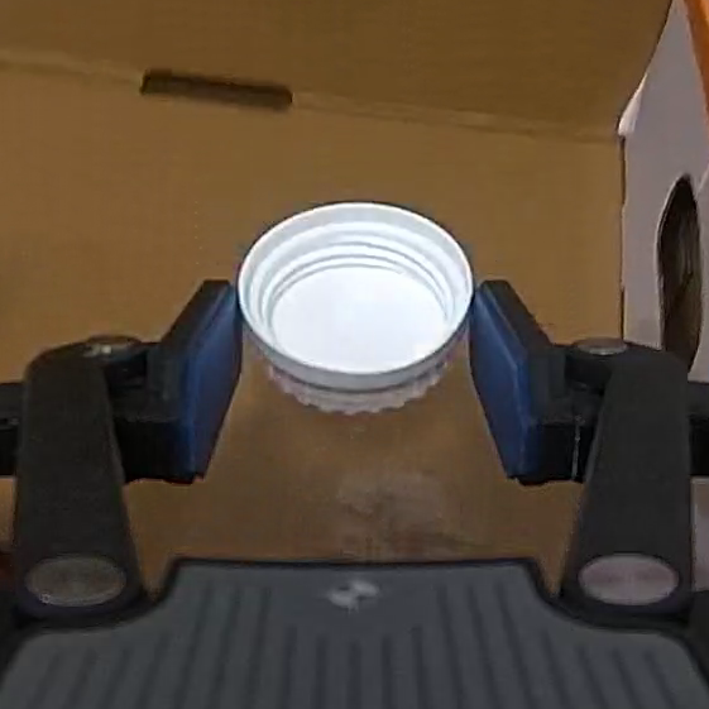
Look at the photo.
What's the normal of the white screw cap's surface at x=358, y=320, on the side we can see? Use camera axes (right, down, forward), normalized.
x=0.04, y=-0.59, z=-0.81
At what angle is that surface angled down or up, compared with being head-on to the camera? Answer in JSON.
{"direction": "up", "degrees": 38}
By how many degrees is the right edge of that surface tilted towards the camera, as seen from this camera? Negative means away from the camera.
-3
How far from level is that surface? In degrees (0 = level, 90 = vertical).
6°.
